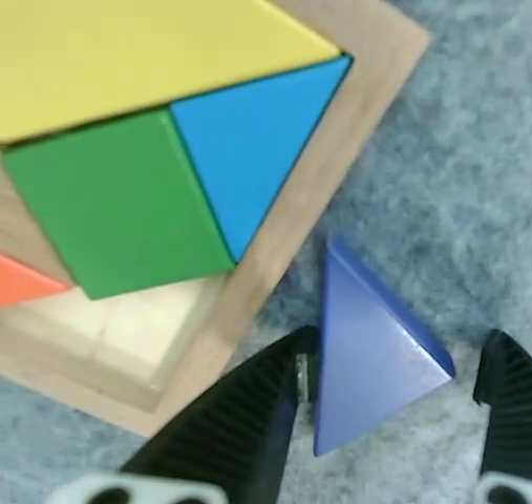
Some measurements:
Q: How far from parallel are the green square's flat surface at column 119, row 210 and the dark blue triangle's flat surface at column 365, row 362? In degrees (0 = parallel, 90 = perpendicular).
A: 7°
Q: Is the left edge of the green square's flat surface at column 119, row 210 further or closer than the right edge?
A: further
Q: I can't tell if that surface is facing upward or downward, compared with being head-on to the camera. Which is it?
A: down
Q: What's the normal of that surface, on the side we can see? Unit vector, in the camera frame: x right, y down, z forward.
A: (-0.16, 0.44, -0.88)
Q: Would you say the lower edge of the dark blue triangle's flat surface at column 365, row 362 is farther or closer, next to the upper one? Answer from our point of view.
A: farther
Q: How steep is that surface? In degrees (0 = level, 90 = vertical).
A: 6°
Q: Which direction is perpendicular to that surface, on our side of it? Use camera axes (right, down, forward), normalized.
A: (-0.26, 0.38, -0.89)
